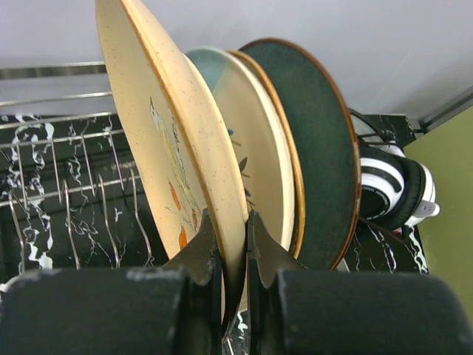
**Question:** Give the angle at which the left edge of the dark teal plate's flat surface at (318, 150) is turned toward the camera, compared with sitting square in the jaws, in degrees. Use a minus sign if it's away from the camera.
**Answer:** -57

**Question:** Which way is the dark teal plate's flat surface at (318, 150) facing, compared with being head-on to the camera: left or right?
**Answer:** left

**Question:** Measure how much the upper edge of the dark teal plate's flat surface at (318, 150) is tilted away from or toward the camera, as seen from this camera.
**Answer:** 6° toward

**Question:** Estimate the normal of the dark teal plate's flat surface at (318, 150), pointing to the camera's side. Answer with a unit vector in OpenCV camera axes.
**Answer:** (-0.84, 0.14, -0.52)

